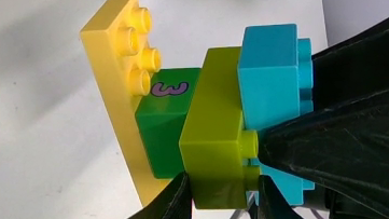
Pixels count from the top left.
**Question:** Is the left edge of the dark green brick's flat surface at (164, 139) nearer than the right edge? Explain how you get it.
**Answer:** Normal (right, down, forward): [-0.25, 0.52, -0.81]
Result: No

